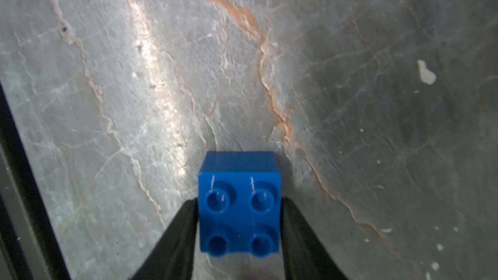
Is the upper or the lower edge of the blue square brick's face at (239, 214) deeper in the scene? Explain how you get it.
Normal (right, down, forward): x=0.03, y=0.27, z=-0.96
Result: Lower.
